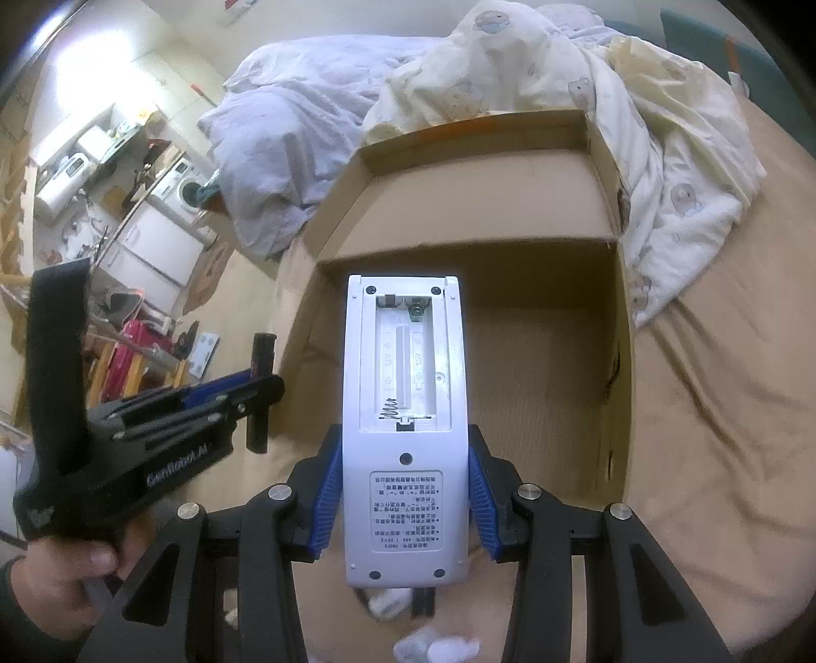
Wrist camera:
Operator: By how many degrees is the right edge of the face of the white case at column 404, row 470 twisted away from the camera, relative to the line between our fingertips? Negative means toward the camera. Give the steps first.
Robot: Normal (right, down, forward): x=0.02, y=-0.31, z=-0.95
Line between the fingertips: x=1.00, y=0.00, z=0.01
Result: 0
